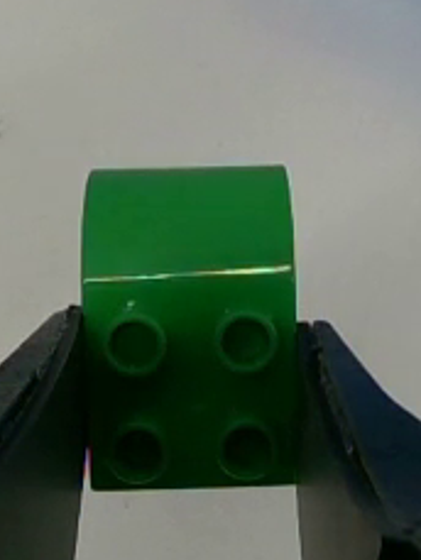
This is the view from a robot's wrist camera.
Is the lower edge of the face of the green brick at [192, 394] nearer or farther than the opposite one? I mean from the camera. farther
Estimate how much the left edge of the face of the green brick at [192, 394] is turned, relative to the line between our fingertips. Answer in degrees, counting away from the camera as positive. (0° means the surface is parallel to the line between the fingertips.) -4
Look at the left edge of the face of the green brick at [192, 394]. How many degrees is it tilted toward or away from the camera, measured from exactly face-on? toward the camera by 1°
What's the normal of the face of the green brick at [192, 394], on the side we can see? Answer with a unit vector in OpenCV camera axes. x=0.03, y=0.23, z=-0.97
